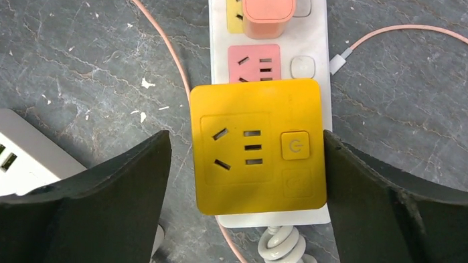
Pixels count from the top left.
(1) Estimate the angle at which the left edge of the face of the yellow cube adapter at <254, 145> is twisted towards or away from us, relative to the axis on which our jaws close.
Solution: Towards by 2 degrees
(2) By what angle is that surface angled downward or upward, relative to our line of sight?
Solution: Down by 7 degrees
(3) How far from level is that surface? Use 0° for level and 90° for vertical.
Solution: 1 degree
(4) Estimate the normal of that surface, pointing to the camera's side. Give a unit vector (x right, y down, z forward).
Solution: x=-0.02, y=0.08, z=-1.00
